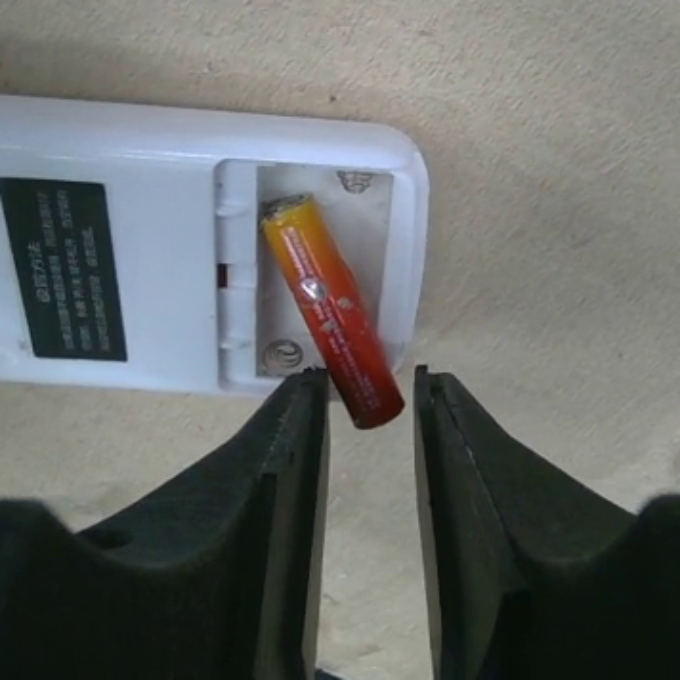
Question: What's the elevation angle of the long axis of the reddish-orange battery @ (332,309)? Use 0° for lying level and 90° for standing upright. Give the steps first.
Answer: Ends: upper (280,197); lower (384,423)
Axis, lower to upper (right, down, forward): (-0.41, -0.87, -0.28)
Up: (-0.05, 0.54, -0.84)
Result: 13 degrees

